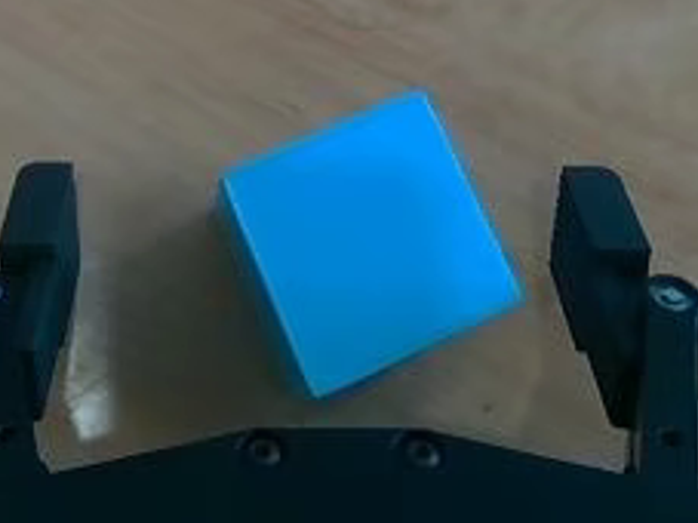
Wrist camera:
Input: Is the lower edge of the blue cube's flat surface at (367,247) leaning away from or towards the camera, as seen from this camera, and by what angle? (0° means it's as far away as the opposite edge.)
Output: 6° towards
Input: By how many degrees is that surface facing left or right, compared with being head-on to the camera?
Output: 8° right
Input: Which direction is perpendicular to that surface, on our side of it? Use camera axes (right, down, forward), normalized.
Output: (0.12, -0.10, -0.99)
